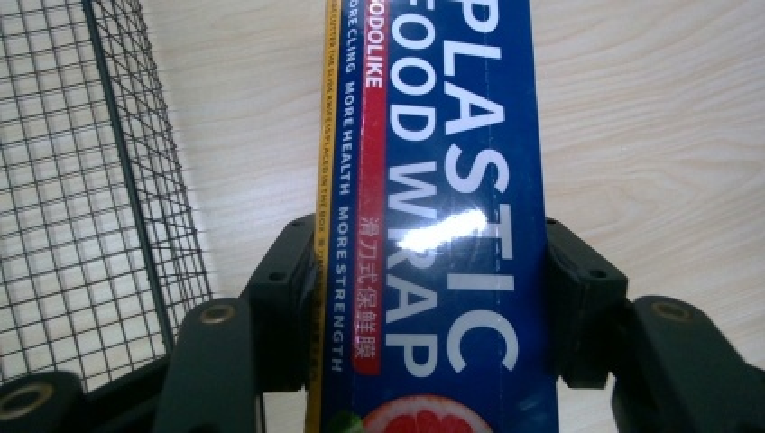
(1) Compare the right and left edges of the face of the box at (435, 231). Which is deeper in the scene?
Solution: Right.
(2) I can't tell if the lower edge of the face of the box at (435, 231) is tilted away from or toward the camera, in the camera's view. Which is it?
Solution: Toward.
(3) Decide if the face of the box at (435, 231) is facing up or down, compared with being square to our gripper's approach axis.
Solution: Up.
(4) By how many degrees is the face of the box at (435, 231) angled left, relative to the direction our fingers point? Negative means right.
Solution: -7
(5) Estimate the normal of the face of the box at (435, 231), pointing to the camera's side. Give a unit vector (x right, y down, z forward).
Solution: [0.11, -0.22, -0.97]
